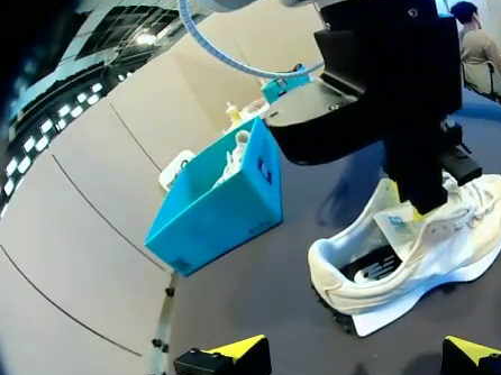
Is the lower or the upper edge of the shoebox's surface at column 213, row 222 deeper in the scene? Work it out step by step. Normal (right, down, forward): x=-0.05, y=0.54, z=-0.84
Result: Lower
